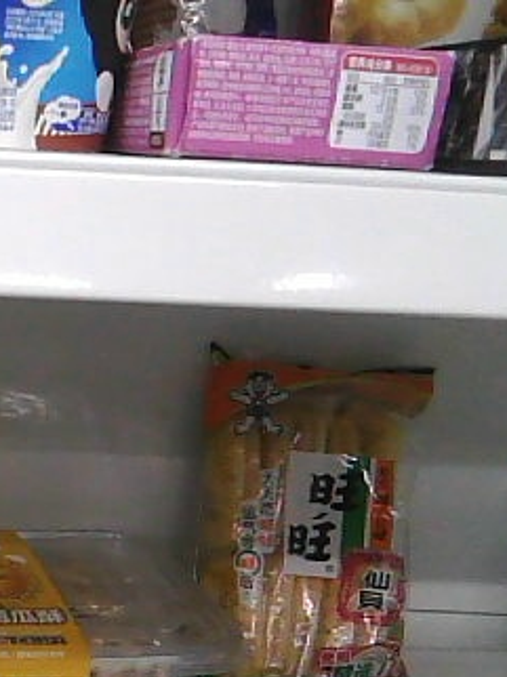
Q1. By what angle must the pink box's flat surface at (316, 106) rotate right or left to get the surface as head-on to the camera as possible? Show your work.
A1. Normal (right, down, forward): (0.36, 0.19, -0.91)
Result: turn it 24° left

